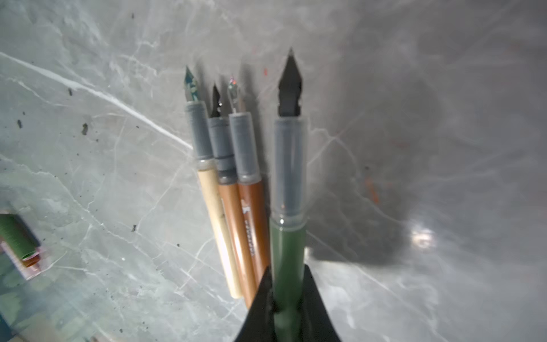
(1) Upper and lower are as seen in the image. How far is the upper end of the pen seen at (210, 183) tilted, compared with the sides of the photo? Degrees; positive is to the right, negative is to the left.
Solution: -12
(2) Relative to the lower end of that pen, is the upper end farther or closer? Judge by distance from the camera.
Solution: closer
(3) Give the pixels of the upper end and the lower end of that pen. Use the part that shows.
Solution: (185, 66) and (235, 299)
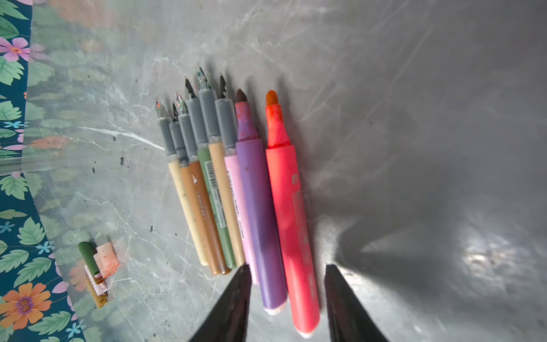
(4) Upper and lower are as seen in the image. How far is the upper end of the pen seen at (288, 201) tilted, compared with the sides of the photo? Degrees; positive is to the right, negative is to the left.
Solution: -9
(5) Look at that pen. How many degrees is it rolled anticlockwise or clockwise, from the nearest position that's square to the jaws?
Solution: 10 degrees anticlockwise
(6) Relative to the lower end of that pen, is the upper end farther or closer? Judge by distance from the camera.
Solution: closer
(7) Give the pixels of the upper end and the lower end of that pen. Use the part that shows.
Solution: (270, 90) and (310, 337)
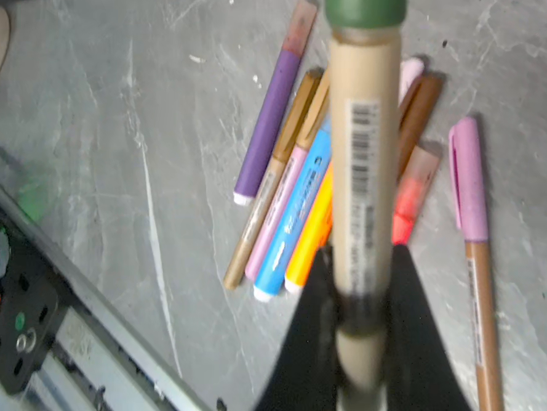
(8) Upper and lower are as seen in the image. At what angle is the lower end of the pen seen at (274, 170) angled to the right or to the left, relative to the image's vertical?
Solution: 21 degrees to the left
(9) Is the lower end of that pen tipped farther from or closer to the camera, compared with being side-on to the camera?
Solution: farther from the camera
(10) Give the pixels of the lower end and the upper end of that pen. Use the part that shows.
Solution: (228, 289) and (314, 70)
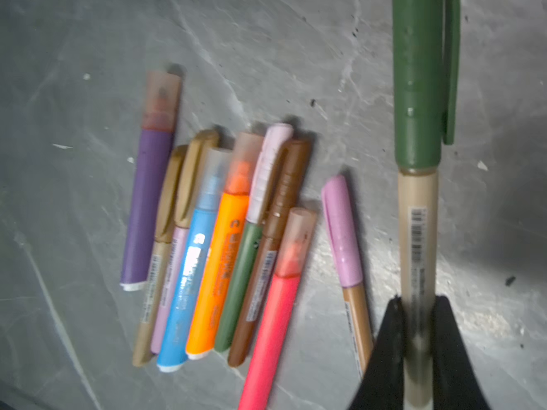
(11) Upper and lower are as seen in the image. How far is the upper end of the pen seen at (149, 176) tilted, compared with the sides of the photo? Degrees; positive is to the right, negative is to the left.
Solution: 10
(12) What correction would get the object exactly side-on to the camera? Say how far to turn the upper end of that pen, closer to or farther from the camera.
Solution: turn it 8 degrees farther from the camera
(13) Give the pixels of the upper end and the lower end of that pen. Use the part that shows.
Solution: (167, 73) and (129, 291)
